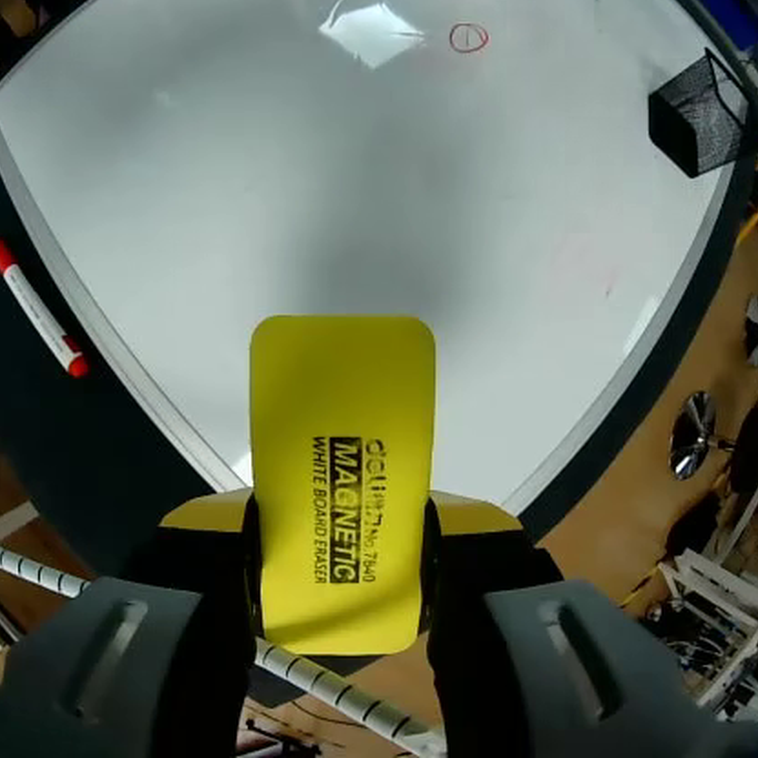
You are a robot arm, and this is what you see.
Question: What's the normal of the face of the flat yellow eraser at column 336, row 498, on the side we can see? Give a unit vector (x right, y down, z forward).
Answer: (0.12, 0.00, -0.99)

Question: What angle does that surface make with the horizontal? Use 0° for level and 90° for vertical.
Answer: 7°.

